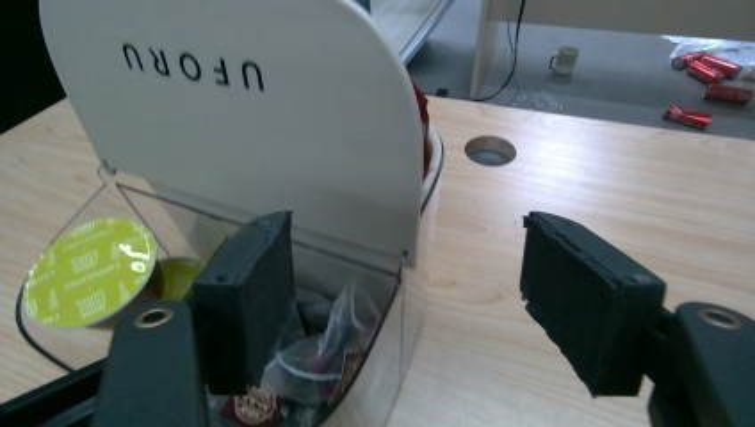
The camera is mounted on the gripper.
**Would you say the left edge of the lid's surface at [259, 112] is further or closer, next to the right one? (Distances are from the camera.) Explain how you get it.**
Normal (right, down, forward): (-0.38, 0.60, -0.70)
Result: further

